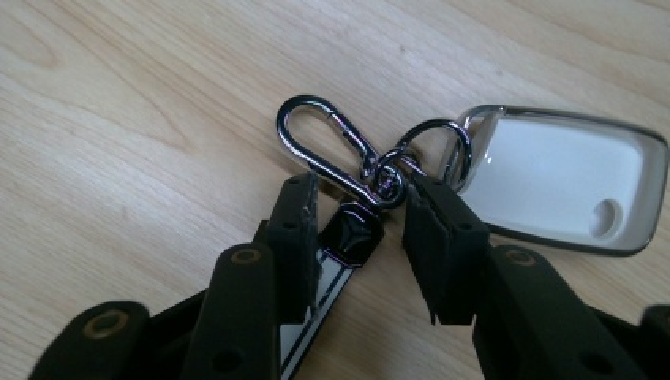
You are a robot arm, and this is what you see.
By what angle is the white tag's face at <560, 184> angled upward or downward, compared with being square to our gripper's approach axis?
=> Up by 12°
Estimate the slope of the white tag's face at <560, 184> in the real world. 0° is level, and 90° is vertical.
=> 3°
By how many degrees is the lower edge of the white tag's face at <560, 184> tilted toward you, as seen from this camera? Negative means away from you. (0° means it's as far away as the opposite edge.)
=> -6
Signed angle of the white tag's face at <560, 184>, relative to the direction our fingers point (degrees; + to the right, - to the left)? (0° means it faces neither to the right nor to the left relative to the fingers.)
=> 0
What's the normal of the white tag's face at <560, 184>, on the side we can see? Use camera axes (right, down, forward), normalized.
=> [0.01, 0.10, -0.99]
